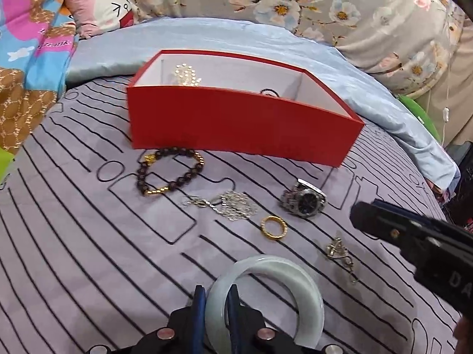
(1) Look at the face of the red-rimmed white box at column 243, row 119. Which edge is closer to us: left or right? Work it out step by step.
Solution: Normal (right, down, forward): (0.10, 0.71, -0.70)
Result: Left.
